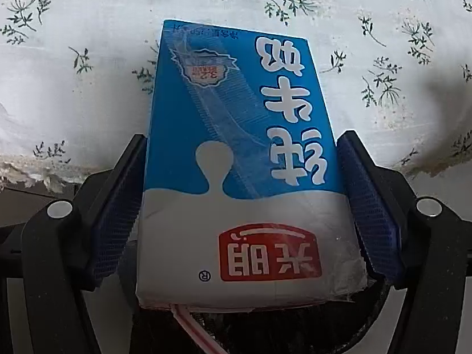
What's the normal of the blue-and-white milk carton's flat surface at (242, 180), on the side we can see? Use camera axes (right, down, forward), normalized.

(0.18, -0.38, -0.91)

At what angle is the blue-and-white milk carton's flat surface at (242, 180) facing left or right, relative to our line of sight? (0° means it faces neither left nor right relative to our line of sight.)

Right by 12°.

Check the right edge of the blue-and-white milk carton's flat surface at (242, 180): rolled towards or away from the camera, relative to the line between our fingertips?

Away.

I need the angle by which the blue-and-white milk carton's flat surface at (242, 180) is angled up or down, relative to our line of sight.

Up by 22°.

